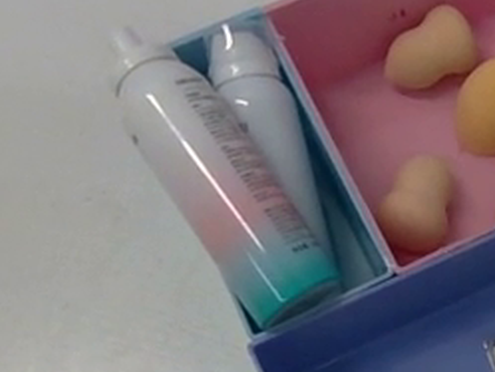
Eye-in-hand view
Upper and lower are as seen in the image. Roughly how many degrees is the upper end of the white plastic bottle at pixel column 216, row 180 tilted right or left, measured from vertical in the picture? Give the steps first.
Ends: upper column 119, row 31; lower column 302, row 311
Result: 33° left

